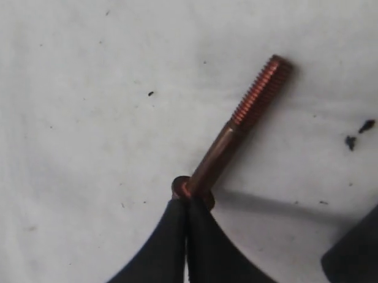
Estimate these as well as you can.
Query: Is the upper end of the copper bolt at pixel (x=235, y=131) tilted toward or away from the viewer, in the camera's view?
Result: Toward the viewer.
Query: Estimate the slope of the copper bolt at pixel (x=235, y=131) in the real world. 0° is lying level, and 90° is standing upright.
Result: 7 degrees.
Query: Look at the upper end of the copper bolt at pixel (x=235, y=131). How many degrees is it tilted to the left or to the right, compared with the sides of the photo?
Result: 33 degrees to the right.
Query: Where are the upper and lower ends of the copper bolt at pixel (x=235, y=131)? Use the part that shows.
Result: (x=283, y=58) and (x=189, y=200)
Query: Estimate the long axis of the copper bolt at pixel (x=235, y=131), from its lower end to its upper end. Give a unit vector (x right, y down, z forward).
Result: (0.45, -0.78, -0.44)
